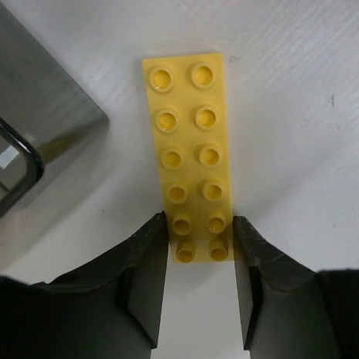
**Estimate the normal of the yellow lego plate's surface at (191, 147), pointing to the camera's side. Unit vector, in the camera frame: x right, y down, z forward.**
x=-0.12, y=0.33, z=-0.94

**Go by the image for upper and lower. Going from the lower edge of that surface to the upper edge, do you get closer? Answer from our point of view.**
yes

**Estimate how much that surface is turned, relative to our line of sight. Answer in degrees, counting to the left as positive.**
5

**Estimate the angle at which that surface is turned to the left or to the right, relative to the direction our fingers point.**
left by 1 degree

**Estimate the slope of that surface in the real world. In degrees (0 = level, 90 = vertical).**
2 degrees

